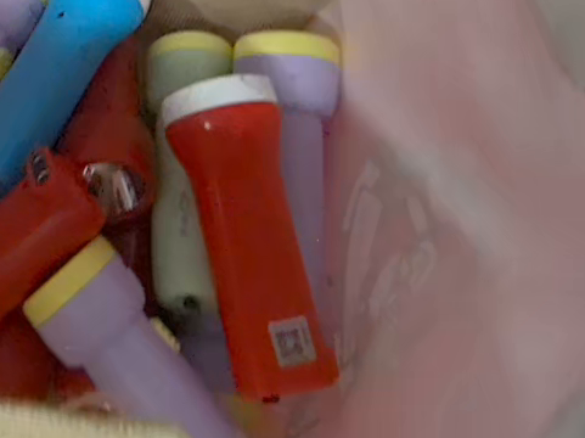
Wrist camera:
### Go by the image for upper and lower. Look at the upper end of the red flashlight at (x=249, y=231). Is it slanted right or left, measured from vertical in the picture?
Left

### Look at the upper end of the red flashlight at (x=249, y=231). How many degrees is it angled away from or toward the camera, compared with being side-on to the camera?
3° away

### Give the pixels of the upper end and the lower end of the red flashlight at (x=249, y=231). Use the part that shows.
(x=211, y=78) and (x=291, y=397)

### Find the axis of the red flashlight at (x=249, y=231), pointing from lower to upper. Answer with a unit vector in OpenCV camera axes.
x=-0.24, y=-0.97, z=0.06

